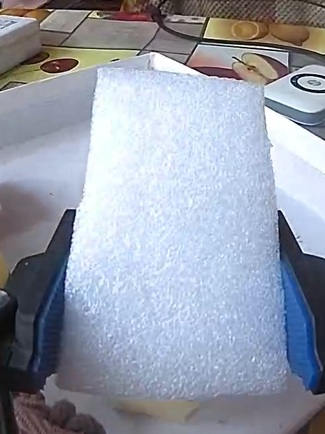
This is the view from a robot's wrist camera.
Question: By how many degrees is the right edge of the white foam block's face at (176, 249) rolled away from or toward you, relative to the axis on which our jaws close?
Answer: Away by 2°.

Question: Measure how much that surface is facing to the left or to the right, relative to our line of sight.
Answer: Right by 3°.

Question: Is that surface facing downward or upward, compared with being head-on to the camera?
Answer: Up.

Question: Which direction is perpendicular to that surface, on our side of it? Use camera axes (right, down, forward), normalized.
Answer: x=0.01, y=-0.37, z=-0.93

